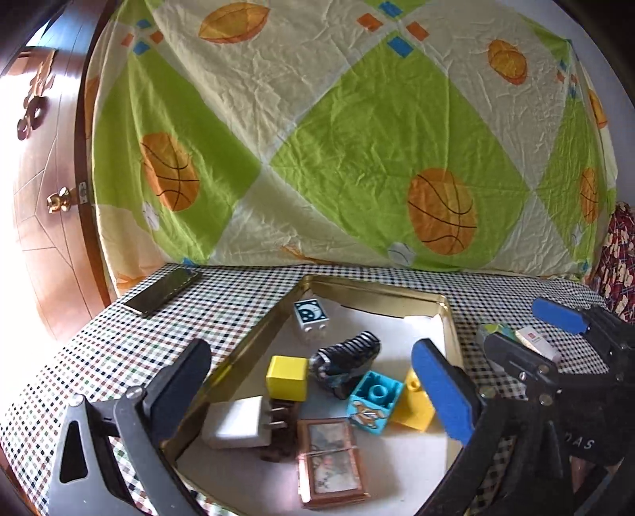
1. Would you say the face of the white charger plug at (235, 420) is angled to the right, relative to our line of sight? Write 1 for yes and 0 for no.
0
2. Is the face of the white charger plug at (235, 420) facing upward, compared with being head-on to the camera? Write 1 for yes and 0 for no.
1
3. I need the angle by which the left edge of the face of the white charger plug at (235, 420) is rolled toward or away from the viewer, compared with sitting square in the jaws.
away from the viewer by 18 deg
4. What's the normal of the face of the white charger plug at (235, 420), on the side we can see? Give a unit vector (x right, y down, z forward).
[-0.28, -0.85, -0.44]
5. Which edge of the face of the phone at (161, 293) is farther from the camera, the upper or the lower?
the upper edge
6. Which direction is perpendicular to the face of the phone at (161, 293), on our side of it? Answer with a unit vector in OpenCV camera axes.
[0.01, -0.92, -0.39]
